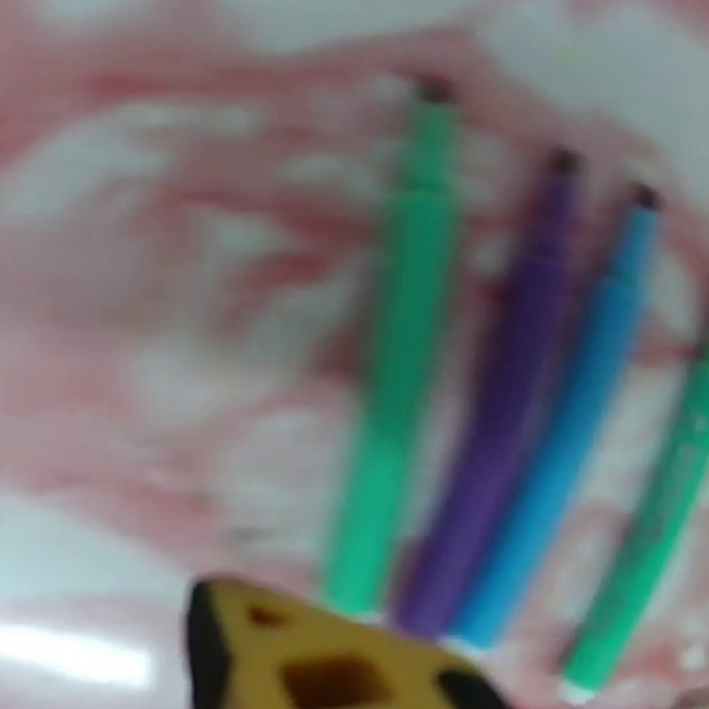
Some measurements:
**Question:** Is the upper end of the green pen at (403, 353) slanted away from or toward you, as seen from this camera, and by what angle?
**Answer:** toward by 3 deg

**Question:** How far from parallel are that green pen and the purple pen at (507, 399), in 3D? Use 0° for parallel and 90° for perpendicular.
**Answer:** 8 deg

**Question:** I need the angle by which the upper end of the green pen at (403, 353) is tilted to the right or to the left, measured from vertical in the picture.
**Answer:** right by 9 deg

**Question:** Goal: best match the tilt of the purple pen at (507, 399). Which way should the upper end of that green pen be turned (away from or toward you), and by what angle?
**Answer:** turn it away from me by 4 deg

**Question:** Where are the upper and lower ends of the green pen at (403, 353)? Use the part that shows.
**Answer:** (432, 86) and (344, 613)

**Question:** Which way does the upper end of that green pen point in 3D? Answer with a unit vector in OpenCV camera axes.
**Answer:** [0.15, -0.99, -0.06]

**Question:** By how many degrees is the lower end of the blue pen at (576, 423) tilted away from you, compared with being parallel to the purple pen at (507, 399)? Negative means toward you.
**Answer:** -3

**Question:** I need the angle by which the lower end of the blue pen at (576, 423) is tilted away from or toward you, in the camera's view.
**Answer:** toward by 3 deg

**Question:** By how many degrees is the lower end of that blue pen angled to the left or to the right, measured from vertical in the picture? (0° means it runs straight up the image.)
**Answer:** left by 22 deg

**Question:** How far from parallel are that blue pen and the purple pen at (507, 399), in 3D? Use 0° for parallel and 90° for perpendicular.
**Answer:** 6 deg

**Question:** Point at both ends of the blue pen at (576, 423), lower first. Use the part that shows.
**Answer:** (468, 645) and (648, 188)

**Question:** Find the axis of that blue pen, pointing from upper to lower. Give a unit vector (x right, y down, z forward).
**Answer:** [-0.39, 0.92, -0.02]

